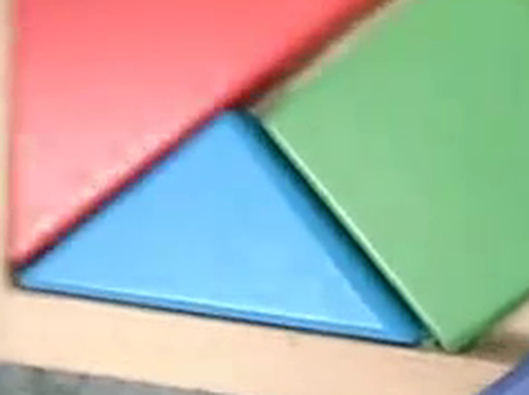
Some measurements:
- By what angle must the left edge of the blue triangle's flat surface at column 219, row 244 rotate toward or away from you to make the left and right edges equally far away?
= Turn it toward me by 26°.
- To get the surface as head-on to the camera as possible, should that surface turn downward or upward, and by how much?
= Turn it upward by 8°.
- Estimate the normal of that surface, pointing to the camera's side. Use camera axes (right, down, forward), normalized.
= x=-0.40, y=0.08, z=-0.91
